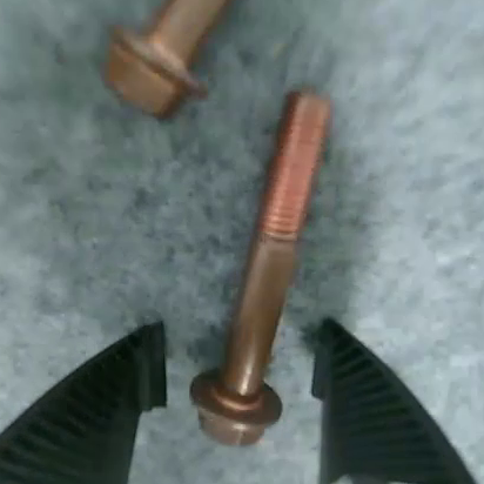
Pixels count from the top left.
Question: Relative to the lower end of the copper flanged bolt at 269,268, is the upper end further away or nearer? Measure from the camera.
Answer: Nearer.

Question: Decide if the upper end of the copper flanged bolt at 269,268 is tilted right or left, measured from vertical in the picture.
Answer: Right.

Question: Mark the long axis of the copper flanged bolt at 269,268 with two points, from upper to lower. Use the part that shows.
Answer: 313,93 and 225,443

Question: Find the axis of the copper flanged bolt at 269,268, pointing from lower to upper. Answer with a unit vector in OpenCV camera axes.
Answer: [0.22, -0.94, -0.25]

